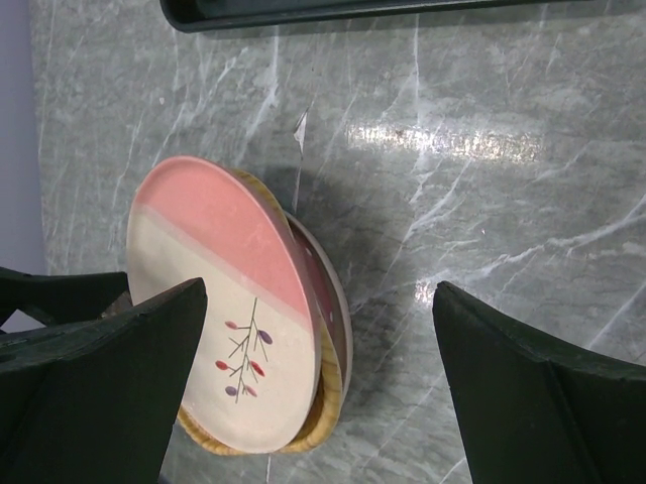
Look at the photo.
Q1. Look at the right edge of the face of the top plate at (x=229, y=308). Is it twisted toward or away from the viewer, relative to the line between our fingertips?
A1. Toward

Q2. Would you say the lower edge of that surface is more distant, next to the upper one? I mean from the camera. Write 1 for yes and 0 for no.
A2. 1

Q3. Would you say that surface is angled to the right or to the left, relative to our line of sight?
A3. Left

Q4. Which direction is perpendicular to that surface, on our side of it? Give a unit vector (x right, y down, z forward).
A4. x=-0.63, y=0.20, z=-0.75

